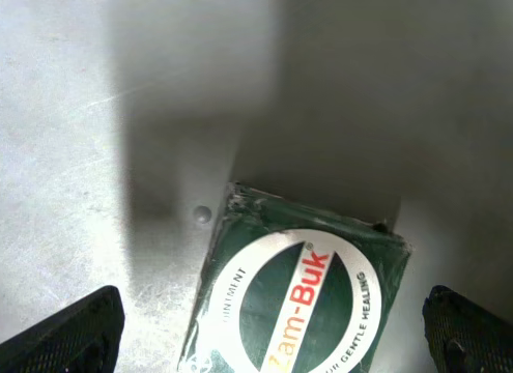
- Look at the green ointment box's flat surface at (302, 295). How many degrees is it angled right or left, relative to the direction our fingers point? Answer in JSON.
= {"direction": "right", "degrees": 2}
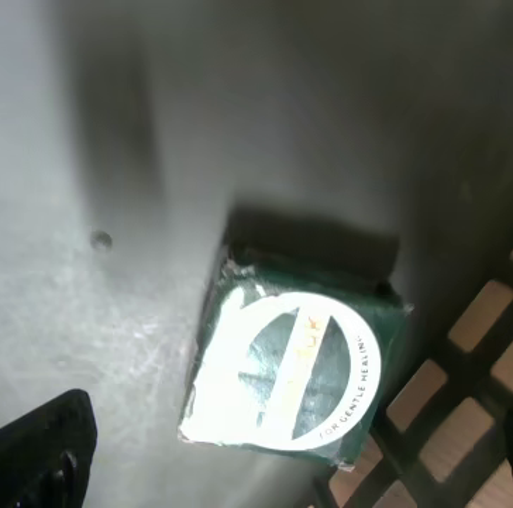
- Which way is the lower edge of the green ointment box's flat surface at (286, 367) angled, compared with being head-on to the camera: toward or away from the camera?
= away
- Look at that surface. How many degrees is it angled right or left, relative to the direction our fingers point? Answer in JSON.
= {"direction": "right", "degrees": 8}
